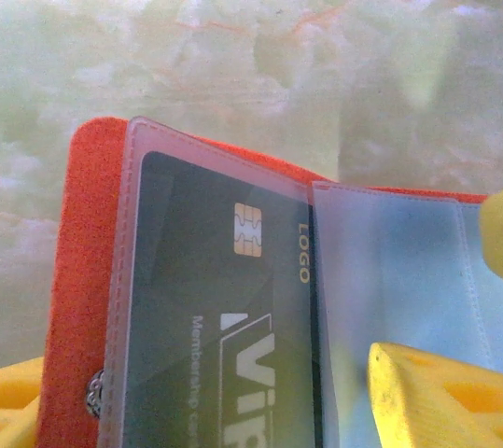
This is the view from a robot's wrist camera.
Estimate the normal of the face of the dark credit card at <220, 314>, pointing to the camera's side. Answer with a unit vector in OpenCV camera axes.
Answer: x=0.74, y=-0.17, z=-0.65
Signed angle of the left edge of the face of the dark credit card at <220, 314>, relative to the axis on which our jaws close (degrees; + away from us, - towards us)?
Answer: -47
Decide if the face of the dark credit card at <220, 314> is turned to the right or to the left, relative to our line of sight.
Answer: to the right
